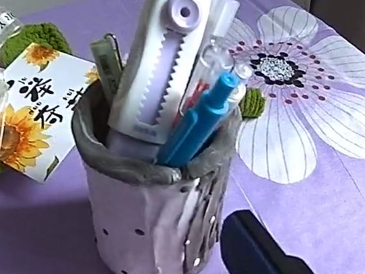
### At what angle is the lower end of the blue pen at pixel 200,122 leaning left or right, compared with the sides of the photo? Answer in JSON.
{"direction": "left", "degrees": 37}

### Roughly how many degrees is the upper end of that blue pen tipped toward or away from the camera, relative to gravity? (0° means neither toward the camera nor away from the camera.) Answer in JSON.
{"direction": "away", "degrees": 1}

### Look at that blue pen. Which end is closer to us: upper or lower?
the upper end

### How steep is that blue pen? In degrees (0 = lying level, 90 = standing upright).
64°

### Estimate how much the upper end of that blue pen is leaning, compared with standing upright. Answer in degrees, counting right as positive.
26

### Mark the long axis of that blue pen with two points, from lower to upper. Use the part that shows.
164,169 and 235,74

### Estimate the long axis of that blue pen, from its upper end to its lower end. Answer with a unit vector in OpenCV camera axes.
x=-0.47, y=0.62, z=0.63

